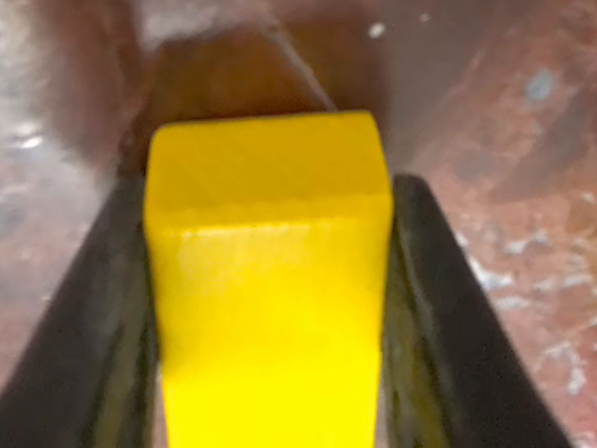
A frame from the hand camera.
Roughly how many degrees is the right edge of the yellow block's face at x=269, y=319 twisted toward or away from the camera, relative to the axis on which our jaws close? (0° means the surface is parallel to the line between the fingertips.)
5° away

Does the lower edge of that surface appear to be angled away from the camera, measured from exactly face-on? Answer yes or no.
Yes

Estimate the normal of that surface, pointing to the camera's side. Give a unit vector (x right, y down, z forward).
[0.11, 0.75, -0.66]

